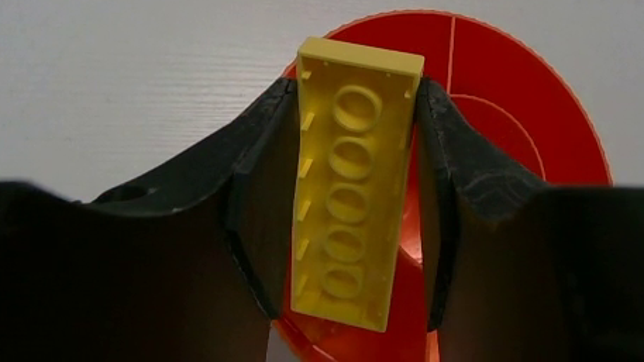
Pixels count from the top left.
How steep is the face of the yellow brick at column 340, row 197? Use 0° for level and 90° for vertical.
45°.
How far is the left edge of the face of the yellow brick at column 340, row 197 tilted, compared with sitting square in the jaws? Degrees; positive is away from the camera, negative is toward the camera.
8
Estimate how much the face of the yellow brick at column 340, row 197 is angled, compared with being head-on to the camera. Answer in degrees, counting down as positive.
35
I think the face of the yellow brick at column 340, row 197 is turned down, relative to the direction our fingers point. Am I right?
No.
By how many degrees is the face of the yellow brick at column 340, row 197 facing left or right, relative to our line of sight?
Left by 14°.
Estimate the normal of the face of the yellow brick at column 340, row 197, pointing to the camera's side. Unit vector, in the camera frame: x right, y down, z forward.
x=-0.23, y=0.53, z=-0.81
